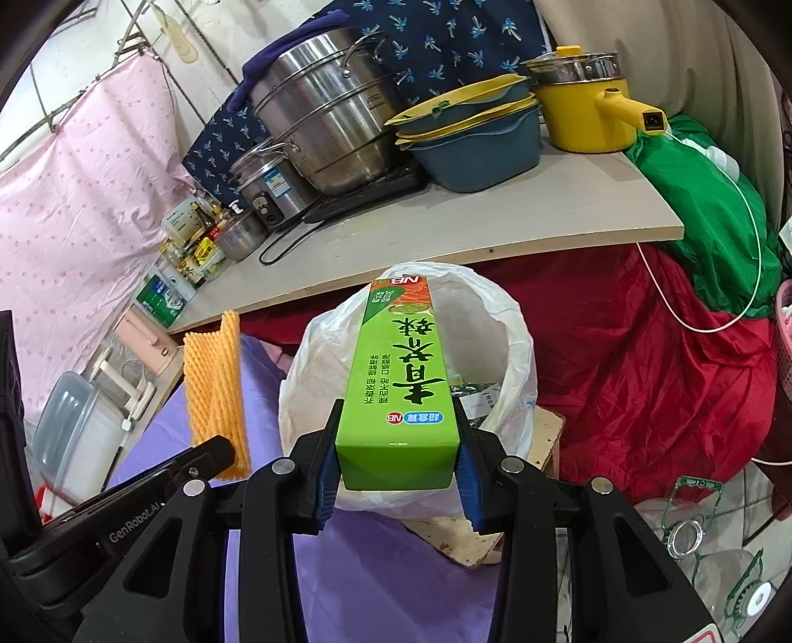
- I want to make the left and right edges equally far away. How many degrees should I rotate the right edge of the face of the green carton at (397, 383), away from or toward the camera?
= Turn it 1° away from the camera
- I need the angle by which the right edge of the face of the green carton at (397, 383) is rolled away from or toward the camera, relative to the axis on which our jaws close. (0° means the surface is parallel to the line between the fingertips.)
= 1° toward the camera
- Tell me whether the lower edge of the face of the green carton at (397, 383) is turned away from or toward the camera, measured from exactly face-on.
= Toward the camera
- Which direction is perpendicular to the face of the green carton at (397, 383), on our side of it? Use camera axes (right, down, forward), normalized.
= (-0.02, -0.86, -0.51)
